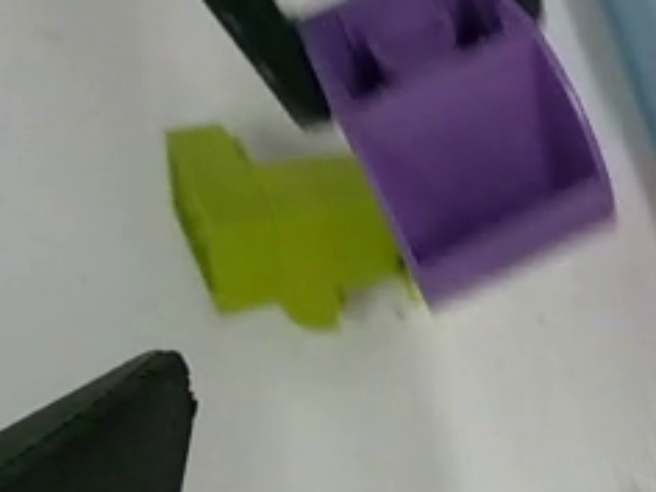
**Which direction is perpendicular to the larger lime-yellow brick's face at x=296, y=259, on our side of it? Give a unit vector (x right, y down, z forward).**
[0.29, 0.54, -0.79]

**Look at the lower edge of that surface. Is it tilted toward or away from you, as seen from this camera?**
Away

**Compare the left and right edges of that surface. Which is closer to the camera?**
Left

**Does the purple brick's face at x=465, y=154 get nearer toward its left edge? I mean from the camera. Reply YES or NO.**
YES

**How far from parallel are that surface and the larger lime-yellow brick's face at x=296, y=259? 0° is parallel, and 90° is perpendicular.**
20 degrees

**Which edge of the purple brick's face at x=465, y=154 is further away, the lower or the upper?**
Lower

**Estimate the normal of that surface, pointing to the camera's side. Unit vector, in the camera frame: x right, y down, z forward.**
[0.15, 0.27, -0.95]

